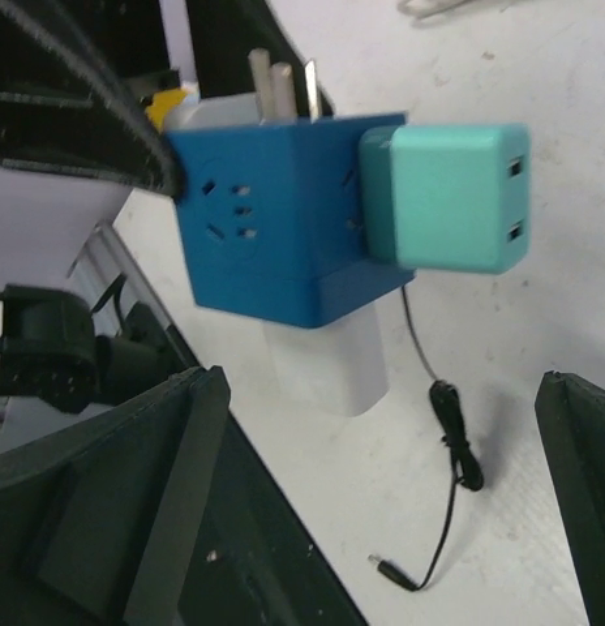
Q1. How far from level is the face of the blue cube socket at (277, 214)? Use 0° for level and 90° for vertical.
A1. 35 deg

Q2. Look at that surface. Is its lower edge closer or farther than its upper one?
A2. farther

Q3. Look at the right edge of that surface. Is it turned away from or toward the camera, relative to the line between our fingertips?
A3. toward

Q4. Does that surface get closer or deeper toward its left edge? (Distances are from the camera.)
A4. deeper

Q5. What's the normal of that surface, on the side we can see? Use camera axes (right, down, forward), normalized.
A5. [-0.65, 0.33, -0.69]

